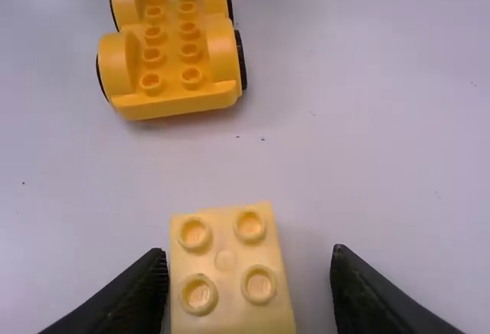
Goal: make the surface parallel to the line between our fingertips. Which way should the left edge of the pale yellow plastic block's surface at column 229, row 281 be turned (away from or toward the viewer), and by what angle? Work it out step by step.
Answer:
Normal (right, down, forward): [-0.02, -0.47, -0.88]
Line between the fingertips: [1.00, -0.01, -0.01]
Result: 0°
